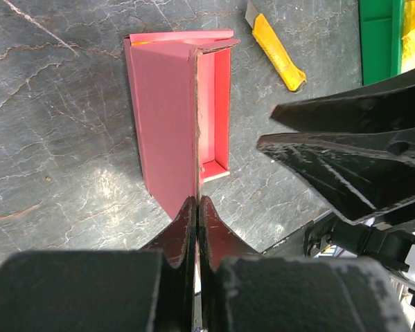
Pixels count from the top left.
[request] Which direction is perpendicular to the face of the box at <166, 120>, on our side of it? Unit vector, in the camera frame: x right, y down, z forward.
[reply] [-0.87, 0.24, -0.44]
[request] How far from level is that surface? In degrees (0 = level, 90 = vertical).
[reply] 80 deg
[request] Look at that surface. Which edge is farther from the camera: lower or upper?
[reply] lower
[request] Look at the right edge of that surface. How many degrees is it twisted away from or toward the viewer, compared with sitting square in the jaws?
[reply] 61 deg toward
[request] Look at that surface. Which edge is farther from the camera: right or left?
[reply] left
